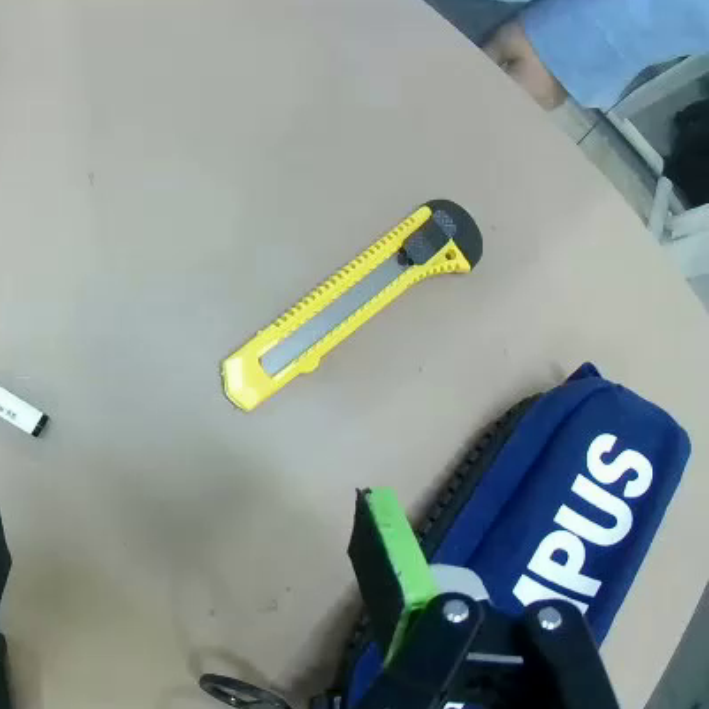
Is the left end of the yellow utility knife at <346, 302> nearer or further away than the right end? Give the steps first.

Ends: left <225, 393>; right <465, 209>
Axis, right to left (right, down, forward): x=-0.73, y=0.57, z=-0.38
Result: nearer

